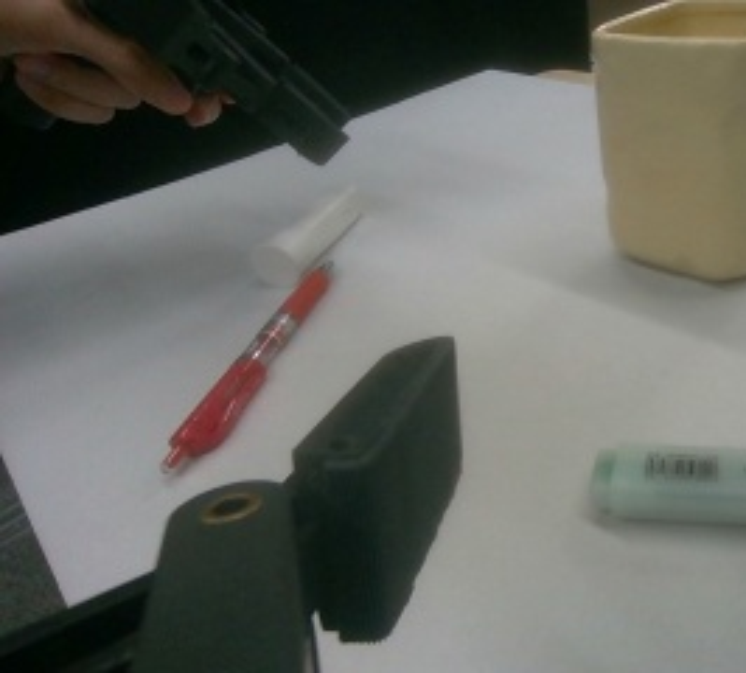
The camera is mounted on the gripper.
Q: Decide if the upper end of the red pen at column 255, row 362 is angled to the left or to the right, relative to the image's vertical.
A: right
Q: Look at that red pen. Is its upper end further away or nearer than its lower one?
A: further away
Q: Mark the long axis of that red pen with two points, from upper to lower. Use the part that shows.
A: column 330, row 262 and column 171, row 474
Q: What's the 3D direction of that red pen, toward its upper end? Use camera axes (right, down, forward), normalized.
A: x=0.33, y=-0.63, z=0.71
